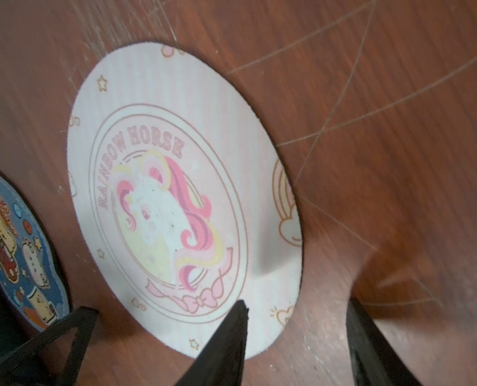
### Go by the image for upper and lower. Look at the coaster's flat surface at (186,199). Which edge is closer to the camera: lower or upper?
upper

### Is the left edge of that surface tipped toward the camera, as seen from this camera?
no

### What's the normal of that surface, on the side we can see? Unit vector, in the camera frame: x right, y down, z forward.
[-0.59, 0.26, -0.77]

